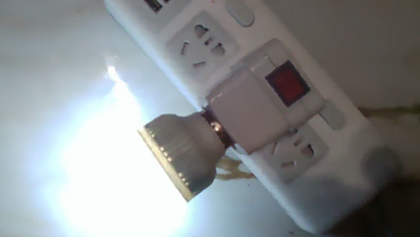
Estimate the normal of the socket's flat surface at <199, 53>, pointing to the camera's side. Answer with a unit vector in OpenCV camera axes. (0.10, -0.02, -0.99)
